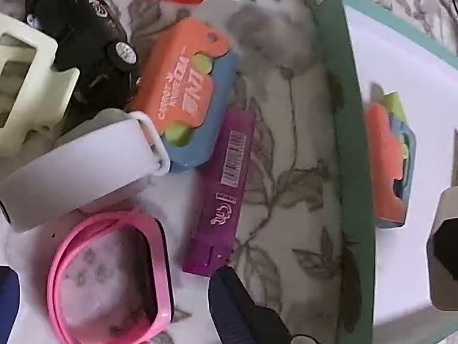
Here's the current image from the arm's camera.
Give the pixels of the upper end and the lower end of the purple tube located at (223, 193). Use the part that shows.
(239, 108) and (203, 276)
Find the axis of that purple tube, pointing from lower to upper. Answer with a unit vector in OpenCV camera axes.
x=0.19, y=-0.94, z=0.29
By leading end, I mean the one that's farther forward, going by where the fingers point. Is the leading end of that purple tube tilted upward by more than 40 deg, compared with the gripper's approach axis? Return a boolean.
true
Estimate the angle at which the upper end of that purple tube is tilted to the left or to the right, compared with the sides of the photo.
to the right by 12 deg
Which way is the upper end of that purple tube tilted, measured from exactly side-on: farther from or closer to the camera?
farther from the camera
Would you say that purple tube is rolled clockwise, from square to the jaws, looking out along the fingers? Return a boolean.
true
